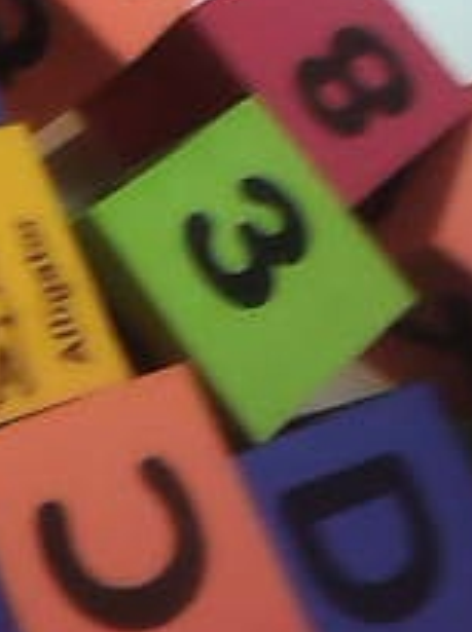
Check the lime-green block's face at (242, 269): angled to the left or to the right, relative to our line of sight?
To the right.

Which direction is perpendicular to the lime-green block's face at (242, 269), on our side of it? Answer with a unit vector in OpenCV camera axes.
x=0.56, y=-0.26, z=-0.79

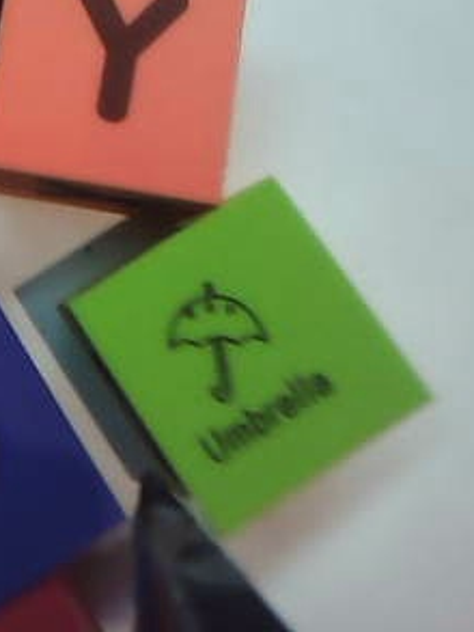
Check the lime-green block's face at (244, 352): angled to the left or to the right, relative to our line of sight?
To the right.

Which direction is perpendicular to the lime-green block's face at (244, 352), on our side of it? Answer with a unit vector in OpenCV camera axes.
x=0.24, y=-0.01, z=-0.97

